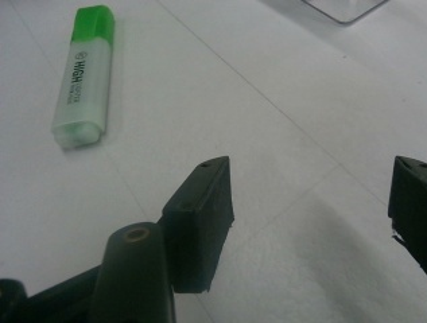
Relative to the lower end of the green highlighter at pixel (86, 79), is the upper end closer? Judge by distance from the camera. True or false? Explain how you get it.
Ends: upper (97, 3); lower (76, 150)
Axis, lower to upper (right, down, forward): (-0.10, -0.85, 0.52)
Result: false
